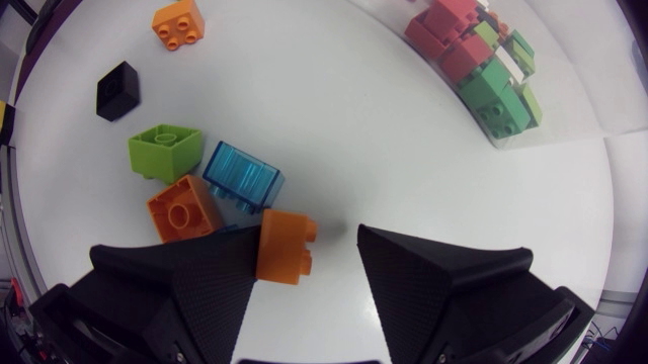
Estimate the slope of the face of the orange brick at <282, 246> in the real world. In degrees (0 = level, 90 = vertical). 2°
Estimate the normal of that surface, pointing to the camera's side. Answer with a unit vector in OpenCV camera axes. [0.08, -0.07, -0.99]
